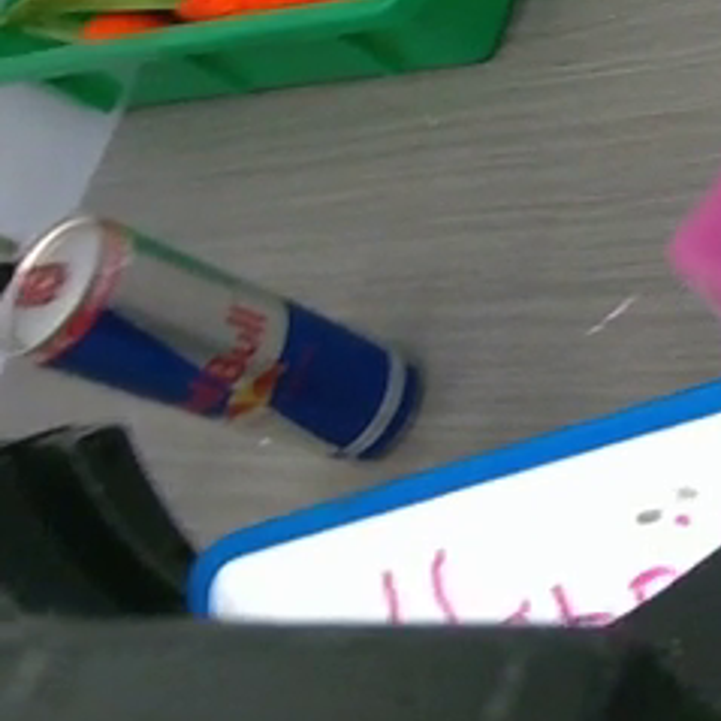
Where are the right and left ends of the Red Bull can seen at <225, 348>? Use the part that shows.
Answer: <412, 414> and <6, 272>
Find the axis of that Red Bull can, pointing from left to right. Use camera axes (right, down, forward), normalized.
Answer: x=0.79, y=0.34, z=0.51
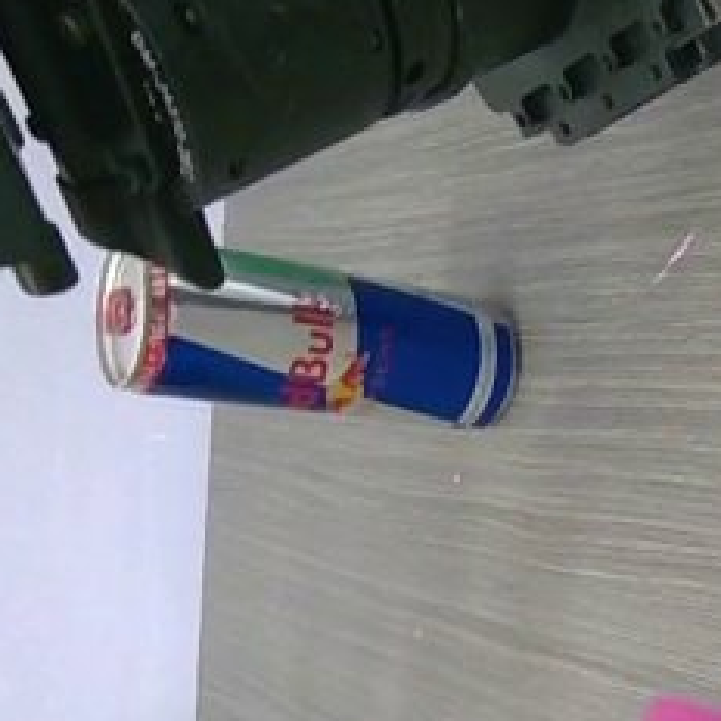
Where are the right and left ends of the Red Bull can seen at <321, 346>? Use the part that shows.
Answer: <518, 361> and <98, 328>
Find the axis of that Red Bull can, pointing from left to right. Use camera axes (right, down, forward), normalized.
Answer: x=0.93, y=0.04, z=0.38
